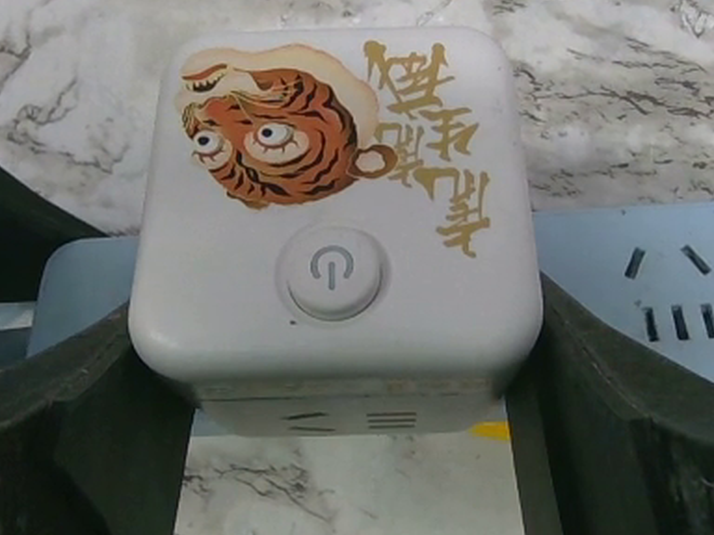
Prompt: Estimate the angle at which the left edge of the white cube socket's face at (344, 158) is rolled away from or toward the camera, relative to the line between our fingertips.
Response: toward the camera by 1°

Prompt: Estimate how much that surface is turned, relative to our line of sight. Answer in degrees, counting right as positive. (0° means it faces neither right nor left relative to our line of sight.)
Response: -4

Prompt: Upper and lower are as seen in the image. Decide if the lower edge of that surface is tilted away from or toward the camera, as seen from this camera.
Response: toward the camera

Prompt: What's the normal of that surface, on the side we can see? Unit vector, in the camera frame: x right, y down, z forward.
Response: (-0.04, -0.37, -0.93)

